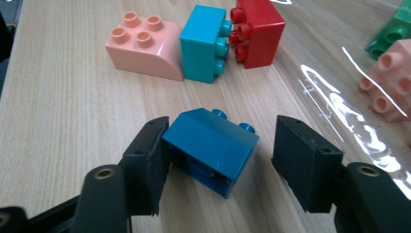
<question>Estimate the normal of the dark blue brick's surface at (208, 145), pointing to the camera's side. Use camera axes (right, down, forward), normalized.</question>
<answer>(-0.10, -0.53, -0.84)</answer>
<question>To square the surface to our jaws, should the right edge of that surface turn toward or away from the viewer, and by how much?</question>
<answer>Turn it 6 degrees away from the viewer</answer>
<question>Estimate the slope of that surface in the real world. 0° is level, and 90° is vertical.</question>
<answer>5 degrees</answer>
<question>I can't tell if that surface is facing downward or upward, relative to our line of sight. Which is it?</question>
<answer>Upward</answer>
